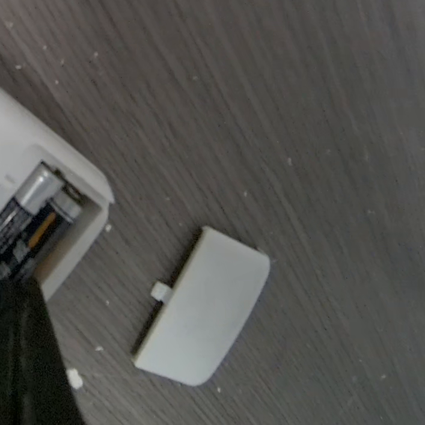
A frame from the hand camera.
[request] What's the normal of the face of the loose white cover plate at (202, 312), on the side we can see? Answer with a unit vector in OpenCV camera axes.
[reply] x=0.63, y=0.44, z=-0.64
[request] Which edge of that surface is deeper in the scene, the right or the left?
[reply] right
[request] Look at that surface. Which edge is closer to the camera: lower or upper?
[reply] upper
